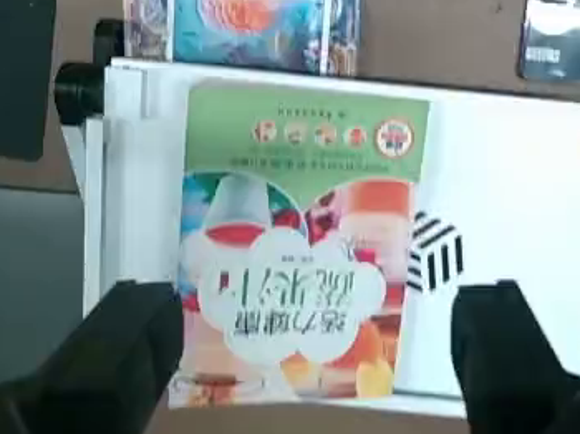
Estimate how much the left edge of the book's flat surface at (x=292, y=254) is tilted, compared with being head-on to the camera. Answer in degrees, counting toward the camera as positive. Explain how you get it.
Normal (right, down, forward): x=0.05, y=0.36, z=-0.93
Result: 3
